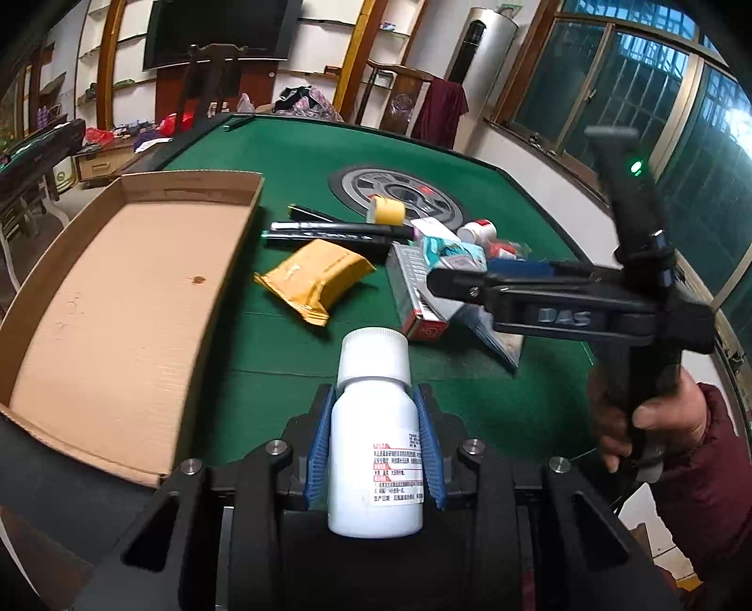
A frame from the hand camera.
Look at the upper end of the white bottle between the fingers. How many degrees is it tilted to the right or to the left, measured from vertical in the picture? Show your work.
Ends: upper x=374, y=327; lower x=376, y=538
Result: 0°
